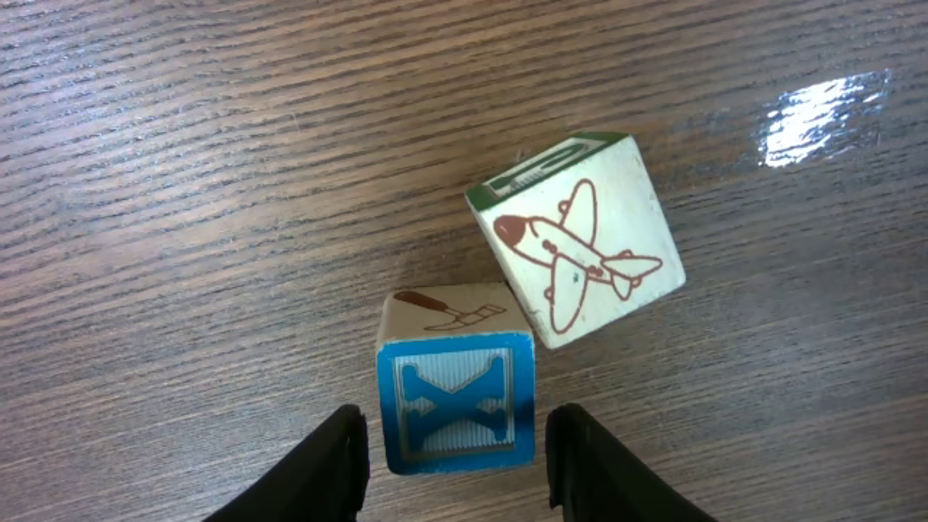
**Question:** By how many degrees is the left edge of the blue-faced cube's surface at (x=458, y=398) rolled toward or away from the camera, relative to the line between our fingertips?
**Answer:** toward the camera by 4°

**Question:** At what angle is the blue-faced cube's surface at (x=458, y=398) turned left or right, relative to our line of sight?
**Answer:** right by 4°

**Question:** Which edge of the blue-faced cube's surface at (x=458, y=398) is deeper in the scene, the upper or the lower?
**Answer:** the lower edge

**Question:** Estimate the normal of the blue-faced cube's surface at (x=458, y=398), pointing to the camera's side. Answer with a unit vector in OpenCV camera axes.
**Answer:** [0.06, 0.25, -0.96]

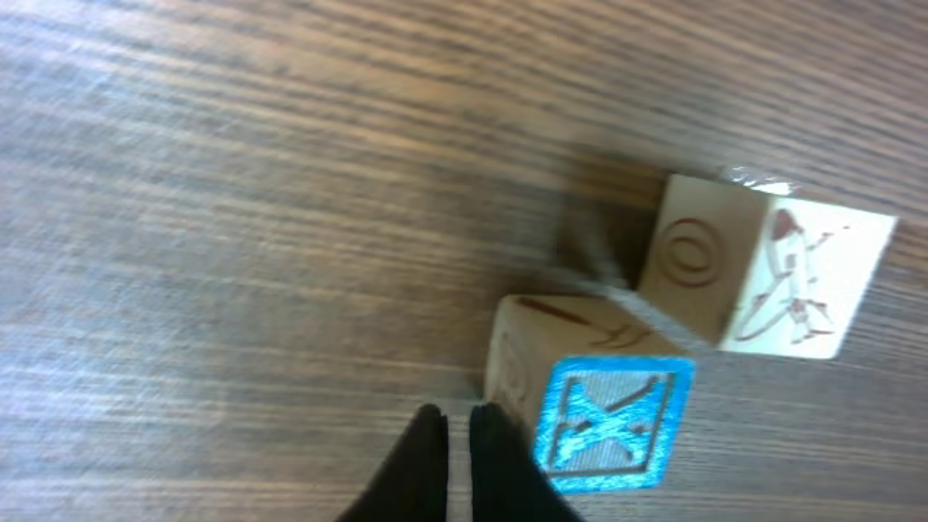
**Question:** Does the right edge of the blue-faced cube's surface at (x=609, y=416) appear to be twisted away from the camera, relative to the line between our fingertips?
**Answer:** yep

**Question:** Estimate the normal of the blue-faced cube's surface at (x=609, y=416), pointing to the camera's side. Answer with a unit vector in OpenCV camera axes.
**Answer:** [0.16, 0.21, -0.96]

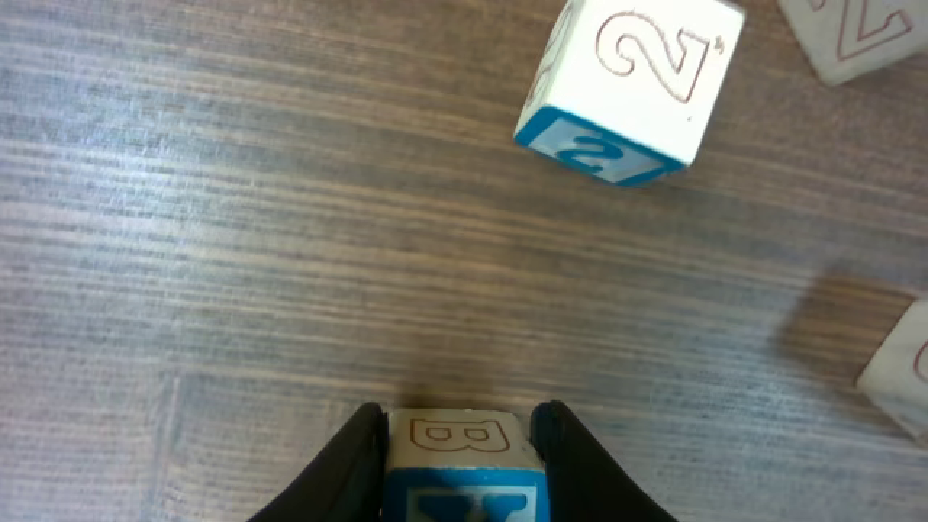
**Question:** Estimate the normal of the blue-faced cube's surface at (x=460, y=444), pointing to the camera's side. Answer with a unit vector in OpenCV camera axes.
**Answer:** [0.07, -1.00, 0.01]

